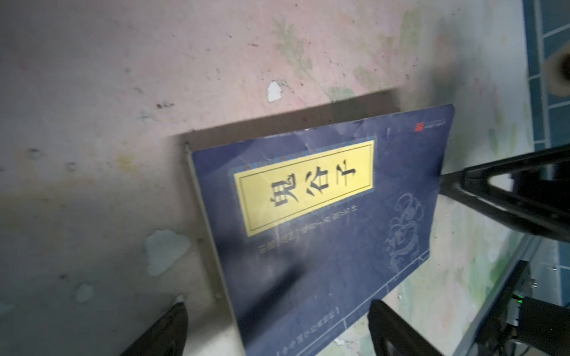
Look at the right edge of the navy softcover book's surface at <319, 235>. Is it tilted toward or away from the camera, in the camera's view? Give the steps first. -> Normal (right, down, forward): x=0.51, y=0.08, z=-0.85
Result: Away from the camera
